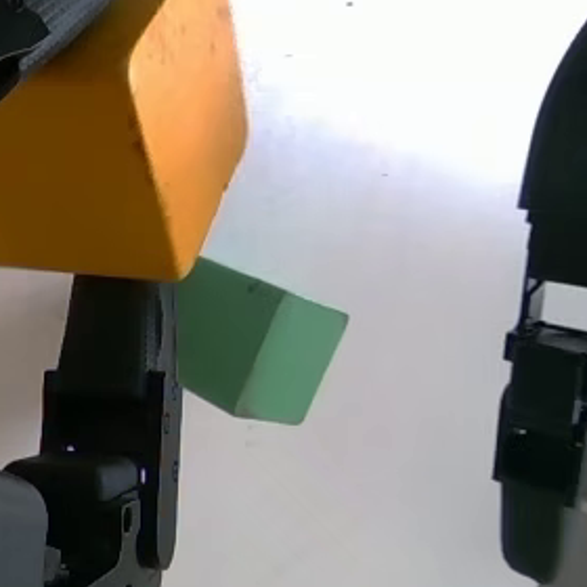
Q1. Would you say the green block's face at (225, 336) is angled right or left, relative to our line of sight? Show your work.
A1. Normal (right, down, forward): (-0.48, -0.24, -0.85)
Result: Left.

